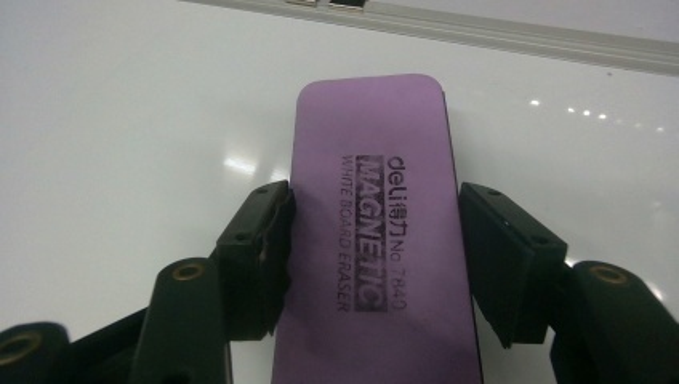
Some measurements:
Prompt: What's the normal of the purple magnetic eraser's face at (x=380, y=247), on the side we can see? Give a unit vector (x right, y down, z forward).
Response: x=-0.12, y=-0.39, z=-0.91

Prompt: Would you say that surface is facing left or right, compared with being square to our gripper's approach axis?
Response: left

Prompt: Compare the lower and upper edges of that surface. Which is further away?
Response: upper

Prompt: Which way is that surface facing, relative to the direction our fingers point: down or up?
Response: up

